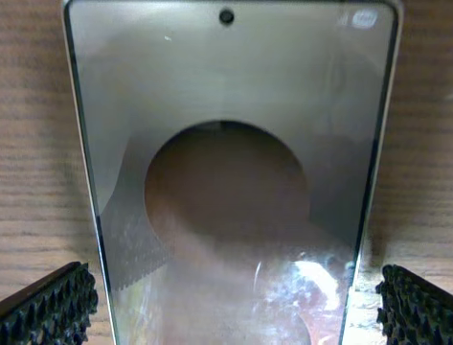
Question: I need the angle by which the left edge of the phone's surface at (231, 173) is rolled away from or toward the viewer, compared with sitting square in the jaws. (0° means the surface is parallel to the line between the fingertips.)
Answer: away by 2 degrees

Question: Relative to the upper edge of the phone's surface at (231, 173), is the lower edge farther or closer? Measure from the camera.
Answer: farther

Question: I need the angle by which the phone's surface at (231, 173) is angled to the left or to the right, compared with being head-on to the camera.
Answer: left by 5 degrees

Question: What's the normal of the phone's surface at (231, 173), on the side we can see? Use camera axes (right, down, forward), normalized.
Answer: x=-0.10, y=0.38, z=-0.92

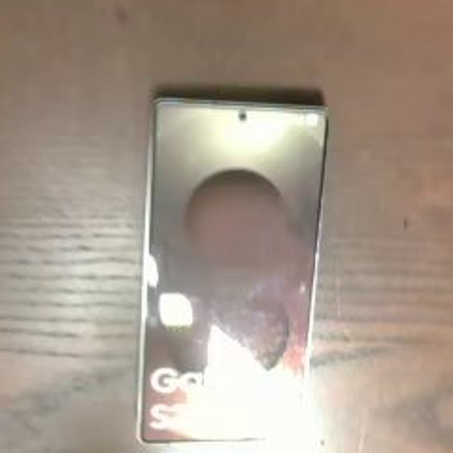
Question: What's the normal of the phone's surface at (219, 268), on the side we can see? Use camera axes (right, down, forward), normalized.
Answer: x=0.01, y=0.36, z=-0.93

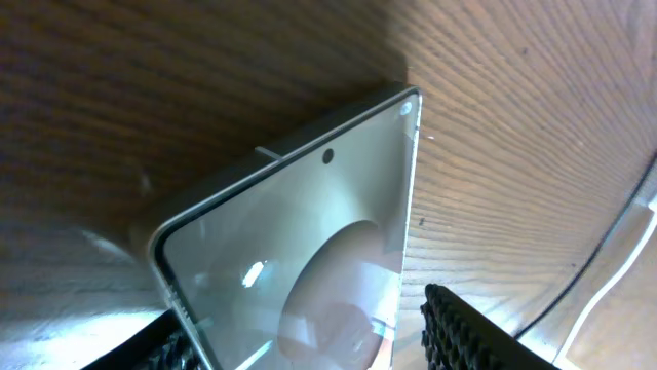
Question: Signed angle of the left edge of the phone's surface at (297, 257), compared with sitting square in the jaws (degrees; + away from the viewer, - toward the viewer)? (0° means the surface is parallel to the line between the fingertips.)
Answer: -41

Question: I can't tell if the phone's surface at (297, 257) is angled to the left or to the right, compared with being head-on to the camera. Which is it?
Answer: right

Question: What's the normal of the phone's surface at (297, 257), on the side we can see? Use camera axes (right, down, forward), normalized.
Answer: x=0.65, y=0.37, z=-0.67

